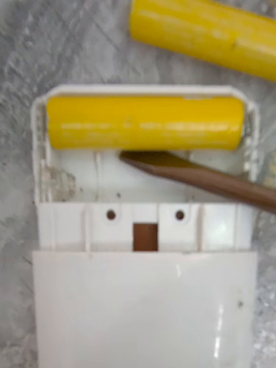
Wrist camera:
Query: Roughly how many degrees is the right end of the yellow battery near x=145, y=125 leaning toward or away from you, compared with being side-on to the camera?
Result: Away from me by 1 degree.
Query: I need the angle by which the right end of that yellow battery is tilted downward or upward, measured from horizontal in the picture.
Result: Upward by 1 degree.
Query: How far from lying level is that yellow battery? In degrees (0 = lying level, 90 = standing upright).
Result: 1 degree.
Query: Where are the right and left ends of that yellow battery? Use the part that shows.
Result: x=244, y=124 and x=47, y=126
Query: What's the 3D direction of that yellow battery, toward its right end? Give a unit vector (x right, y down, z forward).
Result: (1.00, -0.01, 0.00)
